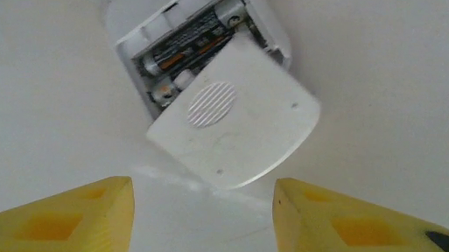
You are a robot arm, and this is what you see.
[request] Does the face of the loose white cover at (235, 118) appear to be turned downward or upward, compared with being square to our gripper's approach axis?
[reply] Upward
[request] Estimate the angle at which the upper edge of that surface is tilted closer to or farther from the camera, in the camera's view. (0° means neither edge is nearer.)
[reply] 12 deg closer to the camera
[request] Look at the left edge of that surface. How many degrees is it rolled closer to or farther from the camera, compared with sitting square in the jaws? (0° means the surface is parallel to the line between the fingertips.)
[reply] 14 deg farther from the camera
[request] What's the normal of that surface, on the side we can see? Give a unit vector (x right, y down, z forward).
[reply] (-0.18, 0.22, -0.96)
